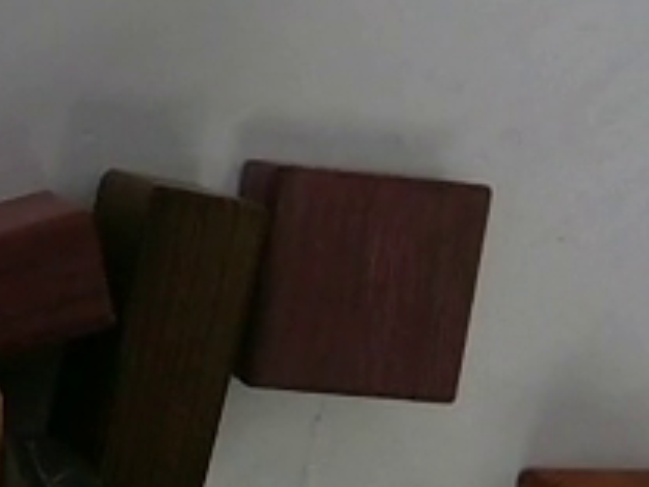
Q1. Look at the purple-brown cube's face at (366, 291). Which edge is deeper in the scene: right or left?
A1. Right.

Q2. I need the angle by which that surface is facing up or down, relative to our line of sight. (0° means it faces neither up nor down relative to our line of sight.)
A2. Down by 9 deg.

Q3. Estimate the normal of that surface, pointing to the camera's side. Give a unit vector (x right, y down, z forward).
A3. x=0.40, y=0.11, z=-0.91

